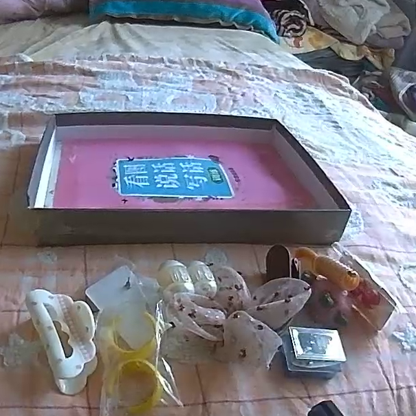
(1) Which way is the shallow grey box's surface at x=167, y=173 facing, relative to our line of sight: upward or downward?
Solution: upward
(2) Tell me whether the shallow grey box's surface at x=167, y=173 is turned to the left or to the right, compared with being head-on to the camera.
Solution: to the right
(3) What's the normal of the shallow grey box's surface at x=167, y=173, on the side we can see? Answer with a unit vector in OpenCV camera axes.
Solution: x=0.14, y=-0.82, z=-0.56
